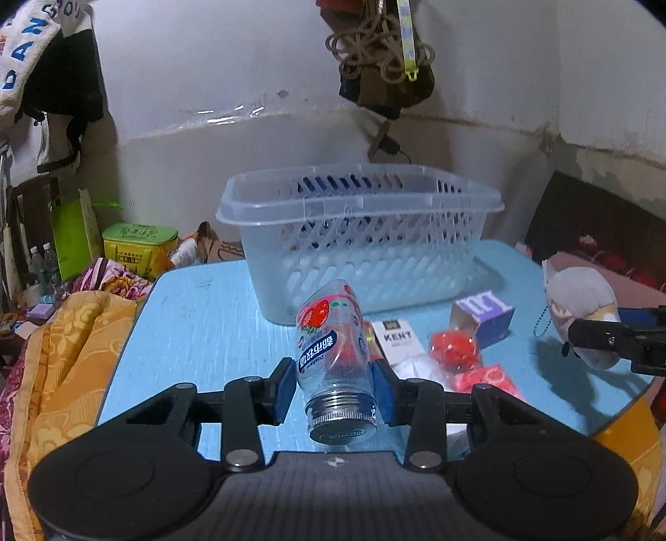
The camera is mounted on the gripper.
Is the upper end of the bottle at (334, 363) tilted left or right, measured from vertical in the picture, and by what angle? left by 4 degrees
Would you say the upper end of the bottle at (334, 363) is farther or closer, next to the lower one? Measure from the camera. farther
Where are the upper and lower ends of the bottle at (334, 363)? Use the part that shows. (328, 280) and (341, 445)
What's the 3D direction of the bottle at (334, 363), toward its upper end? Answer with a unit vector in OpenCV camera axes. [-0.06, -0.67, 0.74]
